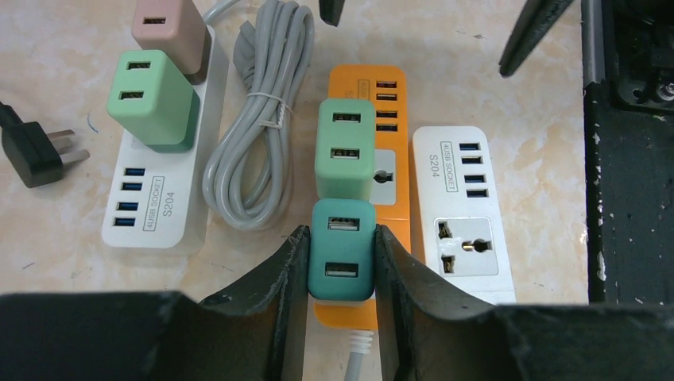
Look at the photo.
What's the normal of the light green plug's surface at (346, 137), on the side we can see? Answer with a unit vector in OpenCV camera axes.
[0.02, -0.34, -0.94]
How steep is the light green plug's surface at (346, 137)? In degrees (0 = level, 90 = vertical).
3 degrees.
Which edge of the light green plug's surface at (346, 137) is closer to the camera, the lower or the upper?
Lower.
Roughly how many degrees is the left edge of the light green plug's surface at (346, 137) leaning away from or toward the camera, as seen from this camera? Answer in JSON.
{"direction": "toward", "degrees": 3}
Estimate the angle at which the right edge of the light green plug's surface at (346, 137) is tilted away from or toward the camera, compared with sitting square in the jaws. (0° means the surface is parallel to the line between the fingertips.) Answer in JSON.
{"direction": "away", "degrees": 2}
